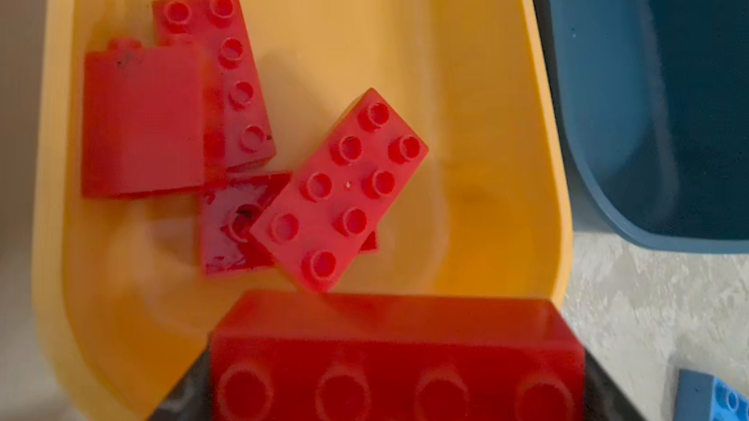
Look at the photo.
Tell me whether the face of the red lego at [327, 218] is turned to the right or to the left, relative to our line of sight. Right.
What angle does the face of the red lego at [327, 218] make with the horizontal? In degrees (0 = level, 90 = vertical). 6°.
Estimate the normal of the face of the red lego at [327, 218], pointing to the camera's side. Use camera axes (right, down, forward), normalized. x=0.31, y=-0.07, z=-0.95
